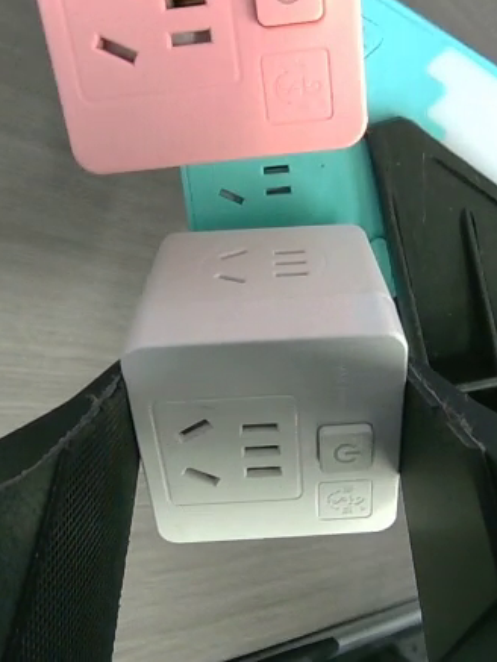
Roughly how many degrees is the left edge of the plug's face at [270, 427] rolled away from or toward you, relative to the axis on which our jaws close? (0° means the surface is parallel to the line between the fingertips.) Toward by 1 degree
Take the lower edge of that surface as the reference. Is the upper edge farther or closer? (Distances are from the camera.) Closer
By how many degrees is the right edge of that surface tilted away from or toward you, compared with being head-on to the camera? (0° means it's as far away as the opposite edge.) 0 degrees
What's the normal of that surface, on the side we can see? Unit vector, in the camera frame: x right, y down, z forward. [-0.04, 0.44, -0.90]
